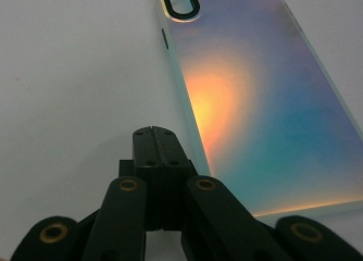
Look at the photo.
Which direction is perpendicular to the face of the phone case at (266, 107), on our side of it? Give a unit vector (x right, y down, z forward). (0.15, -0.40, -0.90)
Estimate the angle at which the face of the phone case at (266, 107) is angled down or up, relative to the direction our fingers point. up by 41 degrees
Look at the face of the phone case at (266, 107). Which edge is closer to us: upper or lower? the lower edge
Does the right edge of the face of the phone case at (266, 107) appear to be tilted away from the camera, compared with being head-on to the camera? yes
